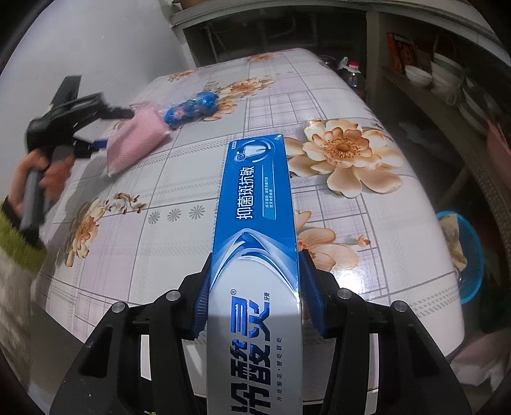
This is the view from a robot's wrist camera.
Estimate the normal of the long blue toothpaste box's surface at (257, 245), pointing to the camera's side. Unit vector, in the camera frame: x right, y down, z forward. (-0.17, -0.54, -0.83)
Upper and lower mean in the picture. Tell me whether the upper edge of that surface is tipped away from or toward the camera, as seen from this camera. Away
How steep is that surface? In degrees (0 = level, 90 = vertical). 3 degrees
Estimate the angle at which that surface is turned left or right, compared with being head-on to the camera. 10 degrees left
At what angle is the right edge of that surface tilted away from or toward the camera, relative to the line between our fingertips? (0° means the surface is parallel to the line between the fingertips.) 9 degrees toward
